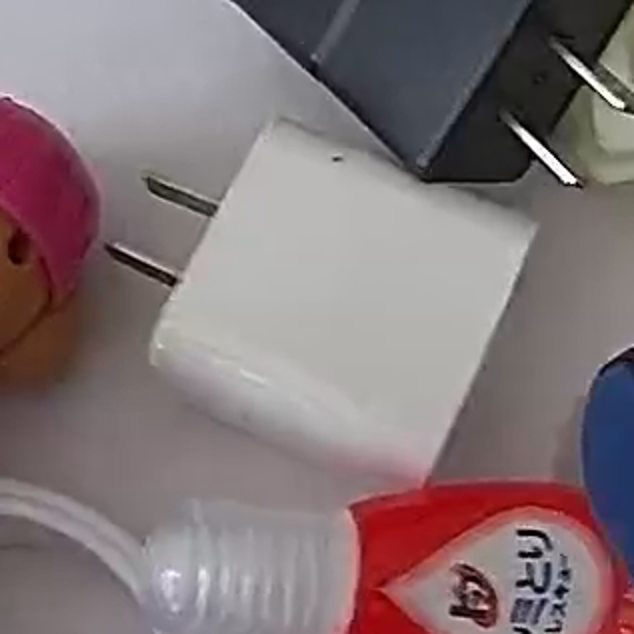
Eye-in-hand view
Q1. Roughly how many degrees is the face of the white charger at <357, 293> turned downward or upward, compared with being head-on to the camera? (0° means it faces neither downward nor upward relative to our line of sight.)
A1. 18° up

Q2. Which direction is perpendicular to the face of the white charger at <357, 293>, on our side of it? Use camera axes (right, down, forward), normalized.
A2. (-0.02, -0.29, -0.96)

